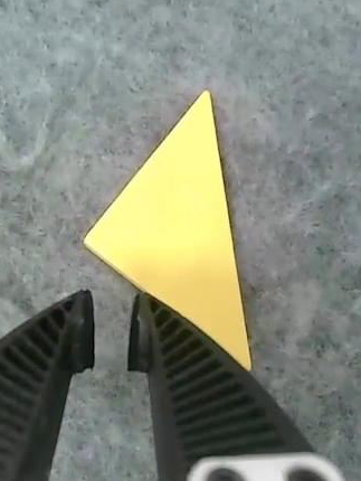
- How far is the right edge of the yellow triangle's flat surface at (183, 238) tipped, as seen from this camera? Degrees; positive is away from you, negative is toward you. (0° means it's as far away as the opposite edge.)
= 14
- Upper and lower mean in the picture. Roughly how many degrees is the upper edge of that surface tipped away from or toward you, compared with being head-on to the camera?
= 11 deg away
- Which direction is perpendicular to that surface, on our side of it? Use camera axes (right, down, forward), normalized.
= x=0.22, y=-0.18, z=-0.96
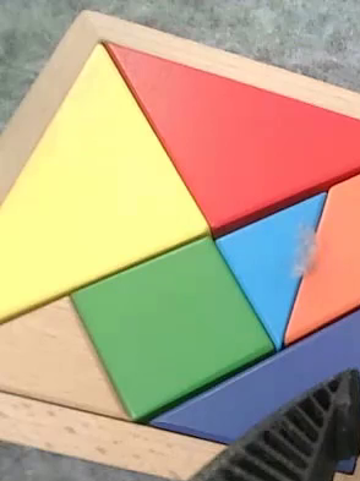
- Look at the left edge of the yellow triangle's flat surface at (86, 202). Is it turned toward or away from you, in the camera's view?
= away
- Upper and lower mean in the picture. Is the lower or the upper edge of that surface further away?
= upper
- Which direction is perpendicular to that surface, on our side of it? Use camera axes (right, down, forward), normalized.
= x=-0.13, y=-0.52, z=-0.84
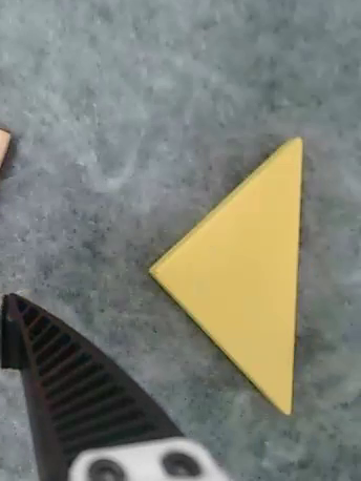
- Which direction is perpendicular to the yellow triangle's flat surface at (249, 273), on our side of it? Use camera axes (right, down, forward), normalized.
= x=0.33, y=0.02, z=-0.95
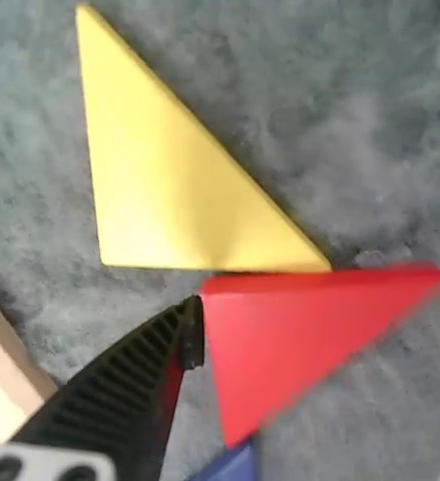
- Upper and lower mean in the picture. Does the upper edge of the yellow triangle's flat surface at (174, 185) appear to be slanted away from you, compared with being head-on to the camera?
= no
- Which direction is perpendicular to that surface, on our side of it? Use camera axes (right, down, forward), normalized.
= x=-0.07, y=0.41, z=-0.91
